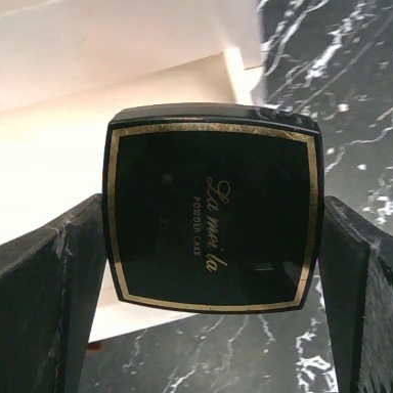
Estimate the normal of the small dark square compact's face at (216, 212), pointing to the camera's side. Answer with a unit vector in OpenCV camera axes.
x=-0.13, y=0.27, z=-0.95

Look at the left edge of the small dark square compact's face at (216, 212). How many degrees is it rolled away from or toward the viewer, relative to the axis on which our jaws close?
3 degrees away

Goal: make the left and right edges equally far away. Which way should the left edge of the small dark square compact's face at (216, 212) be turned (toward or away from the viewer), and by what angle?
turn it 5 degrees toward the viewer

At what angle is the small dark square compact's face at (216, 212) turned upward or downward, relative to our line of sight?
18 degrees down

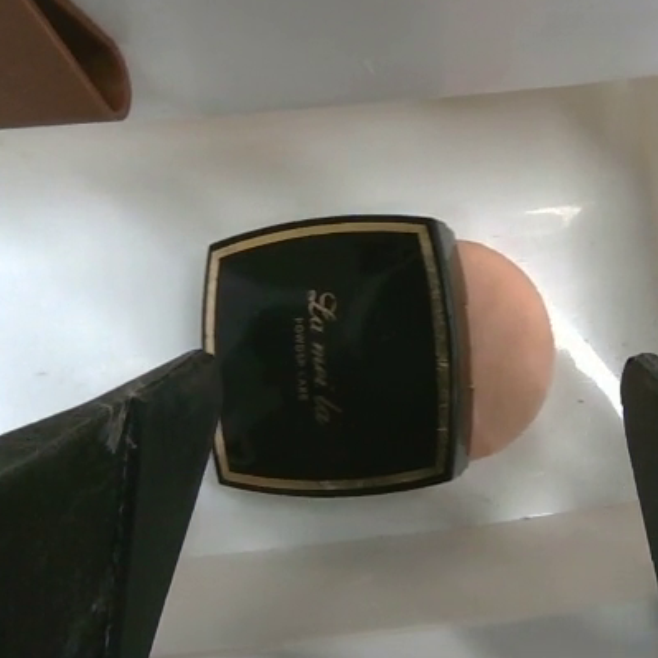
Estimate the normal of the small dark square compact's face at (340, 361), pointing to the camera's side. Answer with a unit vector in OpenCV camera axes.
x=-0.30, y=-0.03, z=-0.95

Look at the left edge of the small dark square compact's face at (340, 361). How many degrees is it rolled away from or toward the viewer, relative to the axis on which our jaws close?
8 degrees away

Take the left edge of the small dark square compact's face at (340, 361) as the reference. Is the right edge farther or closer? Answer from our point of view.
closer

